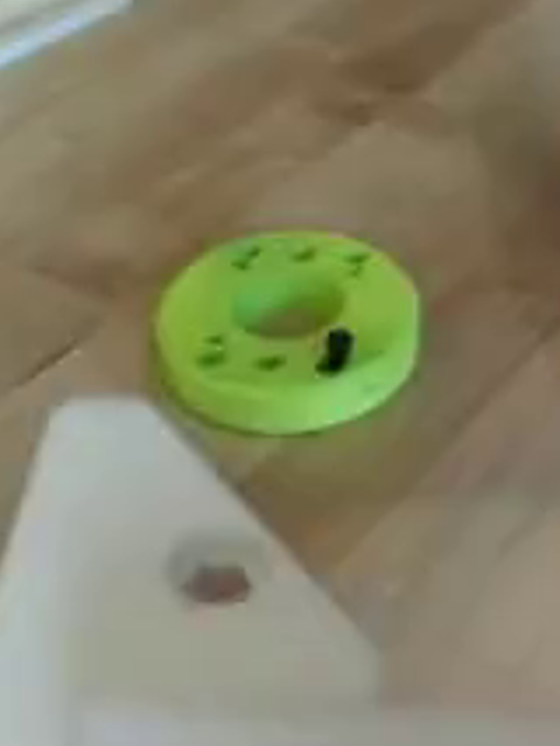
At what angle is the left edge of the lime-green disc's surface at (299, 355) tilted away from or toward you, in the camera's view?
away from me by 8°

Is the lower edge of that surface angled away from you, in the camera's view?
no

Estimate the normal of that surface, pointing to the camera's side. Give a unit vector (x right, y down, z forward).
(-0.10, -0.74, -0.66)

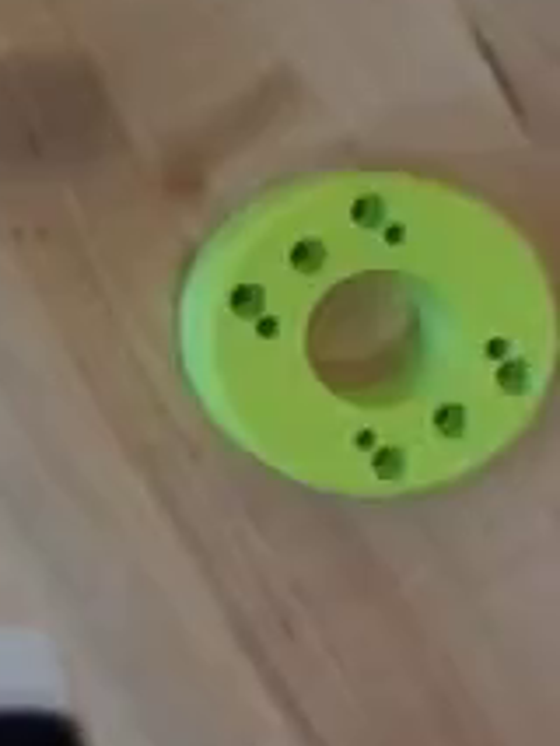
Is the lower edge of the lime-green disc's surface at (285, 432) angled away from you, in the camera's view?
yes

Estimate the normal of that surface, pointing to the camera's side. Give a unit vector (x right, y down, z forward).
(0.44, 0.14, -0.89)

